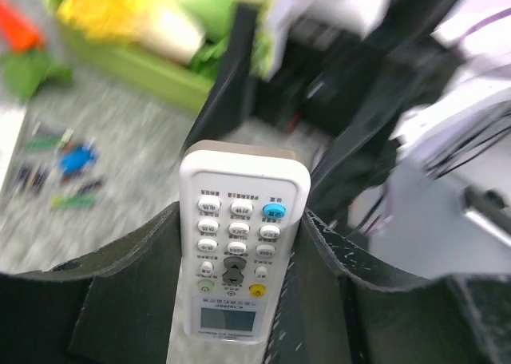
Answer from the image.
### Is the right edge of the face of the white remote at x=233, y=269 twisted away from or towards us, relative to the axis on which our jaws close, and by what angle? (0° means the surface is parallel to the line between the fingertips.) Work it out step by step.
Normal (right, down, forward): (-0.01, 0.54, -0.84)
Line between the fingertips: (1.00, 0.01, 0.00)
Result: 0 degrees.

